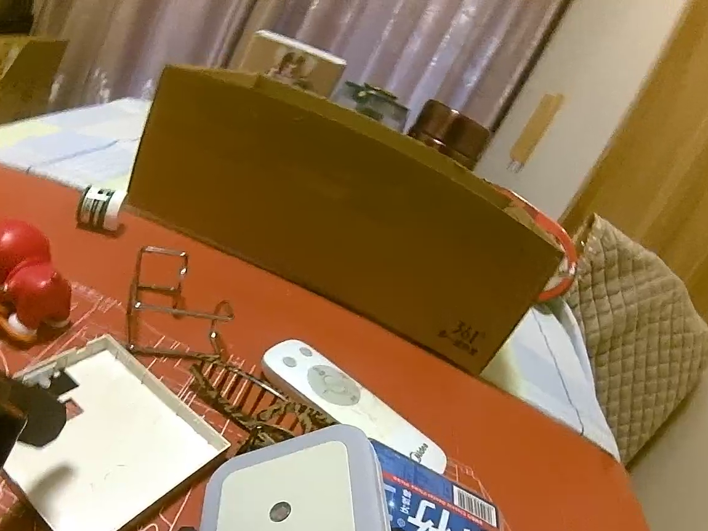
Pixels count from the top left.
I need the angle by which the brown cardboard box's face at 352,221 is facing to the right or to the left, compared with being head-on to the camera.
To the left by 9°
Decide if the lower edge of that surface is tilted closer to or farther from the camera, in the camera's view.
Farther from the camera
